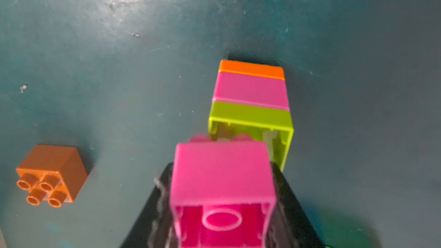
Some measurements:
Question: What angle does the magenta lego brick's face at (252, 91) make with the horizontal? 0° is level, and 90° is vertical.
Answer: 84°

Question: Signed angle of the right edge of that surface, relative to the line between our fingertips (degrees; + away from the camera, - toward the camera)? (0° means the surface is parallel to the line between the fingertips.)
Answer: 5

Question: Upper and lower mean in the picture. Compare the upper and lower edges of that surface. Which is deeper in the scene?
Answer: upper

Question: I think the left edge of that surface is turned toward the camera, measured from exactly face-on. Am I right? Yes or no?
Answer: yes

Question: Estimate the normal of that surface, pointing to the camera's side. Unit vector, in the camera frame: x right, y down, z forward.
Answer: (0.10, -0.62, -0.78)

